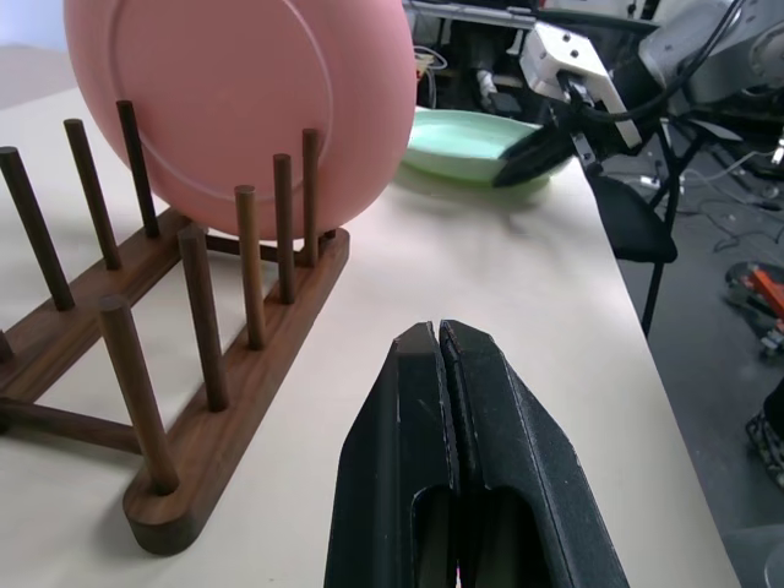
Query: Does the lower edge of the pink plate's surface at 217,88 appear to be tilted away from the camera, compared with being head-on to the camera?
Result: Yes
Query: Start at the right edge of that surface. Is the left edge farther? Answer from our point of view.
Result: Yes
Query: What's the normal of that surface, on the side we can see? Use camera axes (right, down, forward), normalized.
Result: (-0.19, 0.57, -0.80)
